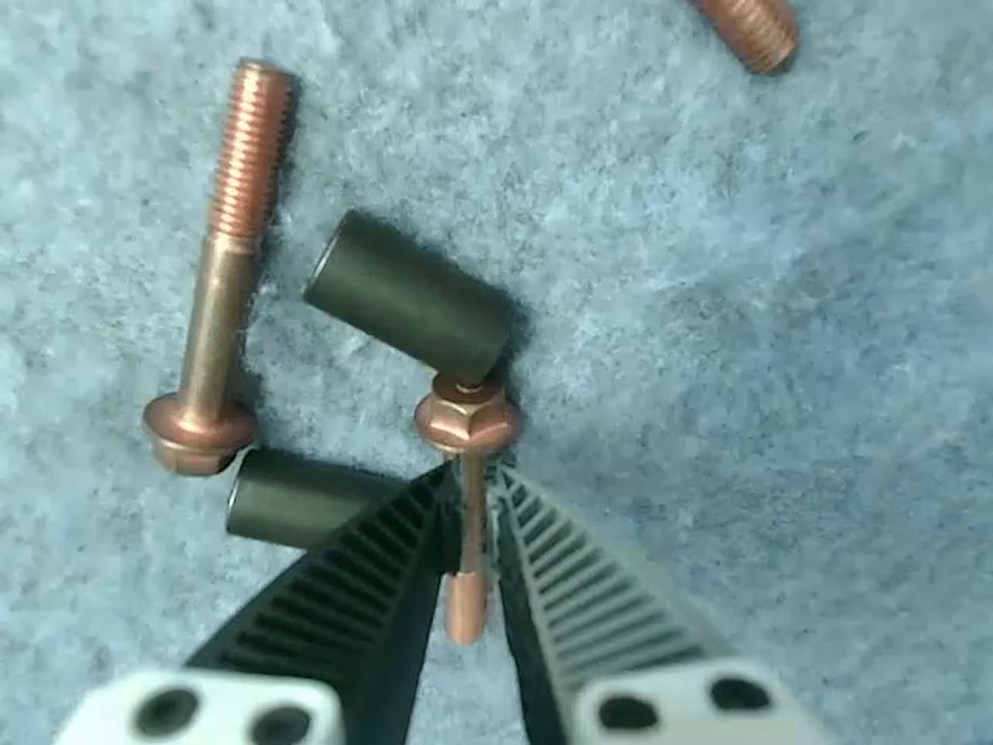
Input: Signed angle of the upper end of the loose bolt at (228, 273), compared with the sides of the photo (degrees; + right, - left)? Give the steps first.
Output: Ends: upper (269, 64); lower (188, 474)
Result: 11
